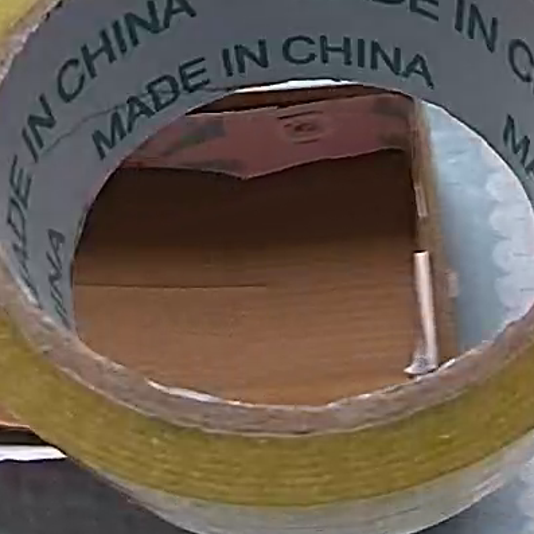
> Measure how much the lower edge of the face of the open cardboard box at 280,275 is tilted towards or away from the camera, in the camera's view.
7 degrees towards.
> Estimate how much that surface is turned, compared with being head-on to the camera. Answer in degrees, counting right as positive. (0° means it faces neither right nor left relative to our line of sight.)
-8
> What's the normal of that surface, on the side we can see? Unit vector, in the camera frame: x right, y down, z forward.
(-0.16, -0.13, -0.98)
